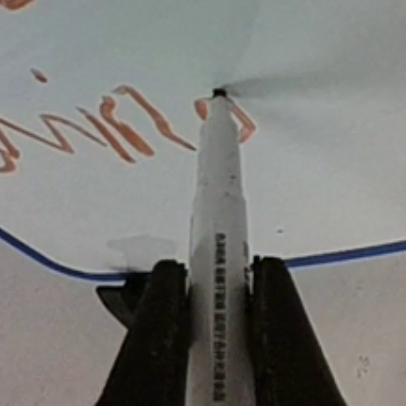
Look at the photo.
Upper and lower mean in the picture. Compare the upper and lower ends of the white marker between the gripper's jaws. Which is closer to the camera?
lower

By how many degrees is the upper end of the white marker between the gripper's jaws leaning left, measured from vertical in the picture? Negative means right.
-1

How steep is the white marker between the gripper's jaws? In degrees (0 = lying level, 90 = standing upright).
33 deg

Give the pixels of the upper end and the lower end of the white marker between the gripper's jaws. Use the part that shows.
(221,91) and (217,405)

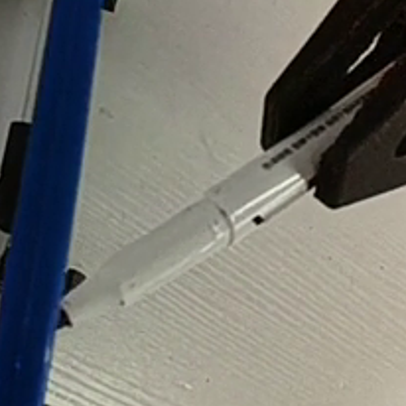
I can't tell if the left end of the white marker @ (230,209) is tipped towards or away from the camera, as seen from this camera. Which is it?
towards

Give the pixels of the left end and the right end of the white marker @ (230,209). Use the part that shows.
(71,321) and (383,87)

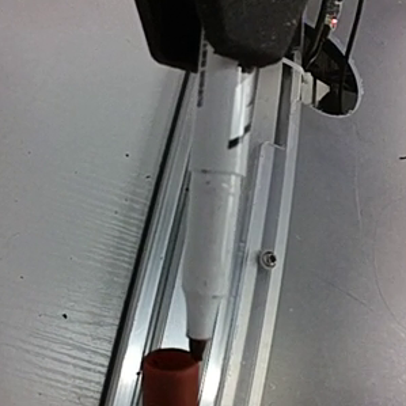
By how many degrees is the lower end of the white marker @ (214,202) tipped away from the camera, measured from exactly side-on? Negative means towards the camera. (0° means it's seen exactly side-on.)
7

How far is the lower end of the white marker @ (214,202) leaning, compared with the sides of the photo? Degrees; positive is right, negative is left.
-5

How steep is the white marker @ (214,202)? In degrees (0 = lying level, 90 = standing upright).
27 deg

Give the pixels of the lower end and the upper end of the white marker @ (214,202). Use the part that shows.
(198,357) and (227,45)

